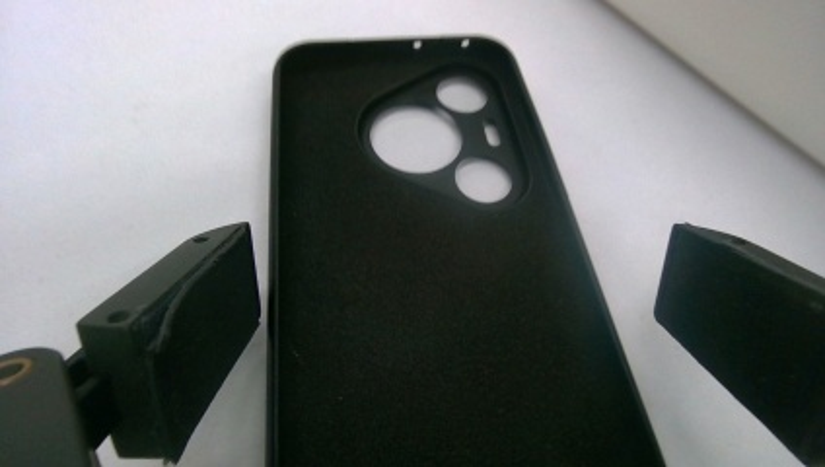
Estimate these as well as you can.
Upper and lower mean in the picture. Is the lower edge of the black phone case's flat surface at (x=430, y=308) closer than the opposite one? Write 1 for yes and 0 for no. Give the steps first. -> Normal (right, down, forward): [0.06, -0.48, -0.88]
Result: 1
